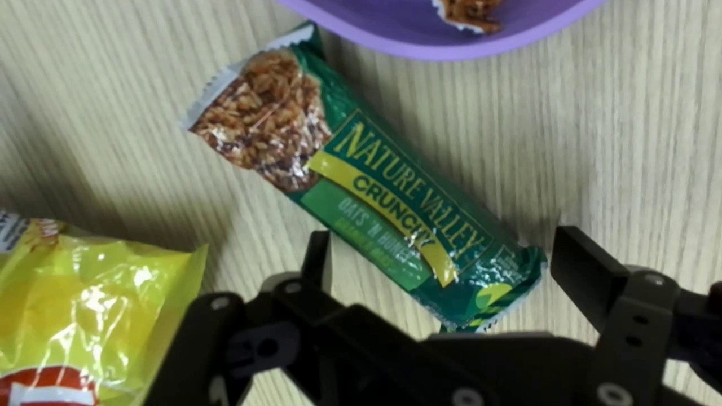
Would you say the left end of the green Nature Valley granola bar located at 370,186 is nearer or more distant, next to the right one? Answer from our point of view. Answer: nearer
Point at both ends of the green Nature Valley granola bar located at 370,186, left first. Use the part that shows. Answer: 226,61 and 513,310
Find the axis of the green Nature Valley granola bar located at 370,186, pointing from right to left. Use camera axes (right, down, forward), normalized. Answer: (-0.74, -0.63, -0.22)
